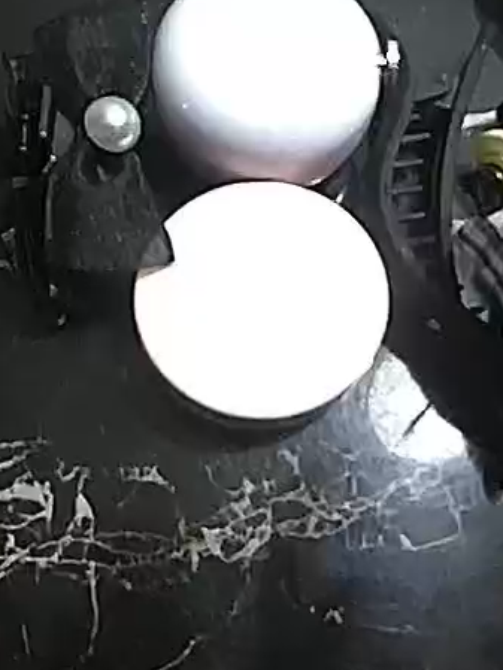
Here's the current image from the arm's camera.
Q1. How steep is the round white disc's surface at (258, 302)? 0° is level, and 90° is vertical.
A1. 6°.

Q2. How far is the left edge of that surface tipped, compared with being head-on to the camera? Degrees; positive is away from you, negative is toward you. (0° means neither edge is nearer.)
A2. -5

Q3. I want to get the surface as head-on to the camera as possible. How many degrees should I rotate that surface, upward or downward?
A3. Turn it 13° downward.

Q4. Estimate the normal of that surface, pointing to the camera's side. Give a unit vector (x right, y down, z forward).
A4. [0.07, -0.19, -0.98]

